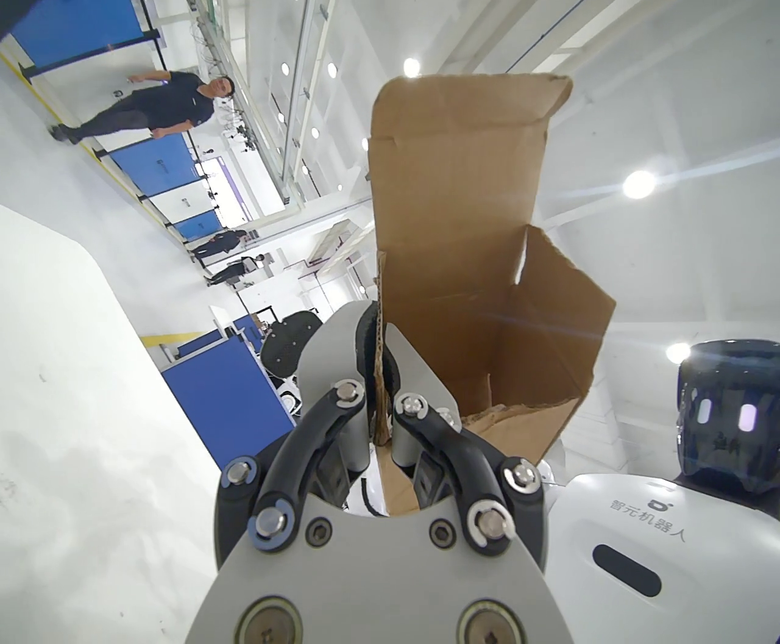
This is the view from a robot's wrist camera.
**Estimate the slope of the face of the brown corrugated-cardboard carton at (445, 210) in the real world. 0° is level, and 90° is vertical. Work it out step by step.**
Normal (right, down, forward): [0.19, 0.63, -0.75]
Up: [0.82, -0.46, 0.34]
Result: 67 degrees

